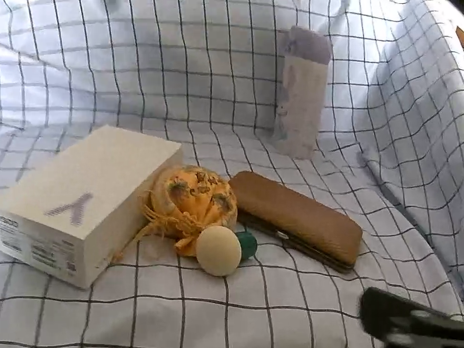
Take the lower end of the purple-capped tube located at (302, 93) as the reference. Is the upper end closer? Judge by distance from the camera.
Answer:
Yep.
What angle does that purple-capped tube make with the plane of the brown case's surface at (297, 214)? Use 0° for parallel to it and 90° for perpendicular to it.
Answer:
88°.
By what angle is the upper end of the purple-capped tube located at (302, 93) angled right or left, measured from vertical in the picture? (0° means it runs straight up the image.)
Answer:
7° right.
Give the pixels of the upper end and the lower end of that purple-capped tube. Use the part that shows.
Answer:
(308, 29) and (291, 158)
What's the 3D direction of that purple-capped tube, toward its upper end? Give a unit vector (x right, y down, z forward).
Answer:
[0.15, -0.88, -0.46]
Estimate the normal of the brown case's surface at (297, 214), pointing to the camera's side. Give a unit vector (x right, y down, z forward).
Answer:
[0.17, -0.86, -0.48]
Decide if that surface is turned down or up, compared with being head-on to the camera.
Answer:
Up.
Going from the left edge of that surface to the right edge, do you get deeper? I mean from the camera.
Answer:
Yep.
